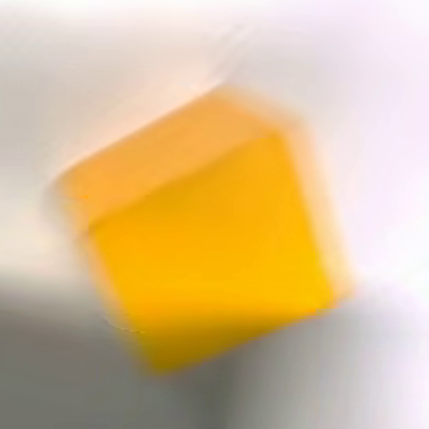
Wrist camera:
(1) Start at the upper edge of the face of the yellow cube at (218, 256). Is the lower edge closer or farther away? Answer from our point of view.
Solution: Farther away
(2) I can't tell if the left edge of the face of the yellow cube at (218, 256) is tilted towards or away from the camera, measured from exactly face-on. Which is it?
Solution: Towards
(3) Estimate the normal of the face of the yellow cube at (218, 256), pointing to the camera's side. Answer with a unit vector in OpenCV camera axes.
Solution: x=0.28, y=0.32, z=-0.90
